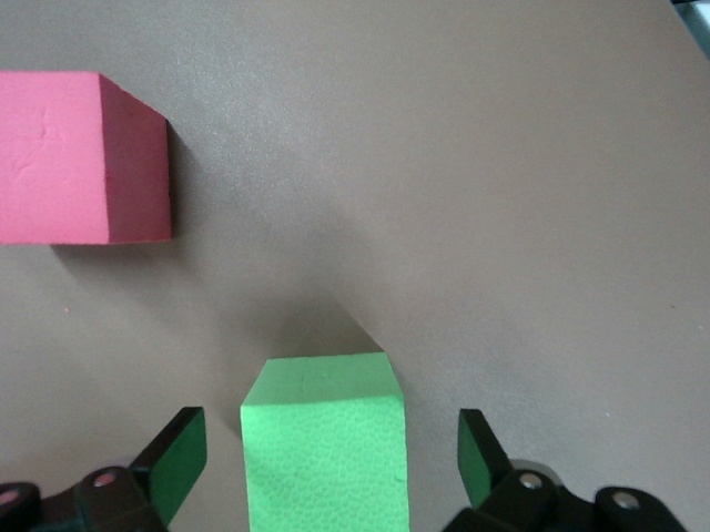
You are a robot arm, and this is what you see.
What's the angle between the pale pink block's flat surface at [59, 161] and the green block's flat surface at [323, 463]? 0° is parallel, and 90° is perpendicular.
1 degree.
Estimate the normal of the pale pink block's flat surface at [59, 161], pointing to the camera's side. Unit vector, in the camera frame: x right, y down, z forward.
[0.06, 0.06, -1.00]
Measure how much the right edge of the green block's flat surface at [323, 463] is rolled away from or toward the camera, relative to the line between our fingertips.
4 degrees away from the camera.
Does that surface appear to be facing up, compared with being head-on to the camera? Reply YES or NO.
NO
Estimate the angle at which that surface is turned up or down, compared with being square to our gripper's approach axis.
1 degree down.
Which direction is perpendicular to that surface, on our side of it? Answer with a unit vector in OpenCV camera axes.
[0.07, 0.08, -0.99]
